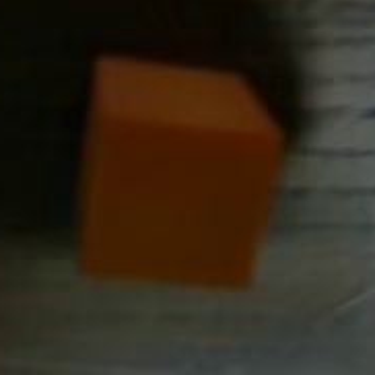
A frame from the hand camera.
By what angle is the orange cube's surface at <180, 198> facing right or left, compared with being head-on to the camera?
9° right

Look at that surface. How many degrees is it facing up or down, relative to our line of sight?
30° down

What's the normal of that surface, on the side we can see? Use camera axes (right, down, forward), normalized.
[0.15, 0.49, -0.86]

